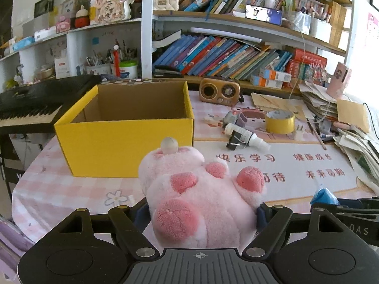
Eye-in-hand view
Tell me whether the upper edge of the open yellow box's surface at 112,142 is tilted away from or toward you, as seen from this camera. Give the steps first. Normal (right, down, forward): x=0.07, y=0.56, z=-0.82
Result: toward
